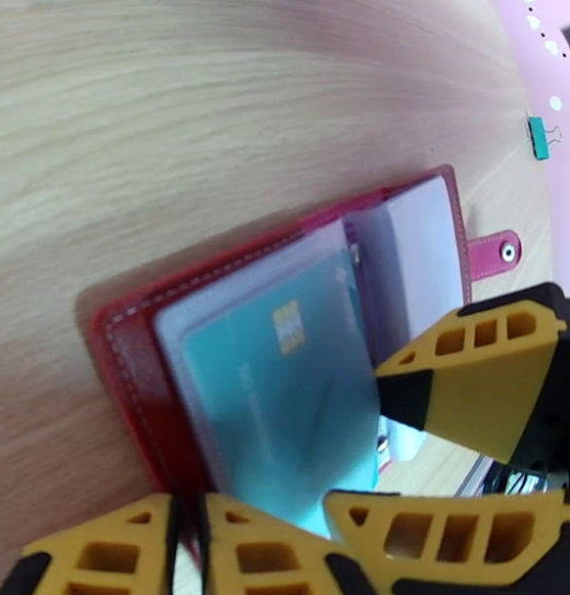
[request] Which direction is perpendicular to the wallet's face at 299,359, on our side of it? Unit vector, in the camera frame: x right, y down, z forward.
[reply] [0.67, 0.03, -0.74]
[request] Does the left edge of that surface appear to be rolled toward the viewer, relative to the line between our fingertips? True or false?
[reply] true
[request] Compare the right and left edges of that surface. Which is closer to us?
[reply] the left edge
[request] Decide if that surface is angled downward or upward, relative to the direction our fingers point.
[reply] upward
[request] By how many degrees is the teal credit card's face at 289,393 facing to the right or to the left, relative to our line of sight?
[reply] to the right by 43°
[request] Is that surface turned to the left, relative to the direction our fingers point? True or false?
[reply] false
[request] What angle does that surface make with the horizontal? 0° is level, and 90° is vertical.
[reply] 3°
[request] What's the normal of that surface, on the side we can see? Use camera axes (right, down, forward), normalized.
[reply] [0.66, 0.04, -0.75]
